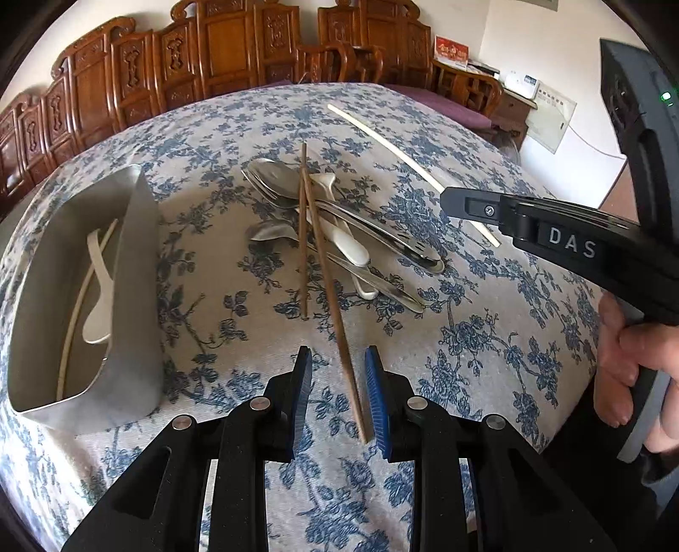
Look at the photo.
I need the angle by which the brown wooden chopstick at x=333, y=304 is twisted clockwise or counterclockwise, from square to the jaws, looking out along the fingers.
16° CCW
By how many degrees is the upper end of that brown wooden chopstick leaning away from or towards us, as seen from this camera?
33° away
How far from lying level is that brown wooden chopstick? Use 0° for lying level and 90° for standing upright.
6°
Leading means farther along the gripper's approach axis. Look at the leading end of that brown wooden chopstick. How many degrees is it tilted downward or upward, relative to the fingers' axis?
47° up
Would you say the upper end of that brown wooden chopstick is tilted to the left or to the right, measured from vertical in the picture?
Left
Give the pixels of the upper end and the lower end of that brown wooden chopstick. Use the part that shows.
x=304, y=164 and x=364, y=443
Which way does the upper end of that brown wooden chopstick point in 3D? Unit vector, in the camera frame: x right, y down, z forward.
(-0.20, -0.85, 0.49)
